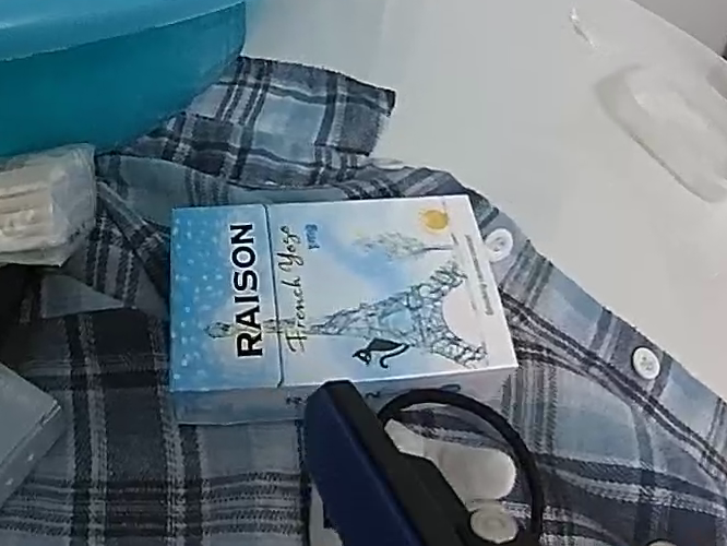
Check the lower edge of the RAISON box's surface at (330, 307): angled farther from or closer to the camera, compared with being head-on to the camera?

closer

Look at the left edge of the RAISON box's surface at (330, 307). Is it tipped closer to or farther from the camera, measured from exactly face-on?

closer

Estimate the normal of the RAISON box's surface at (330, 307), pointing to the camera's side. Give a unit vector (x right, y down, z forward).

x=0.18, y=-0.56, z=-0.81

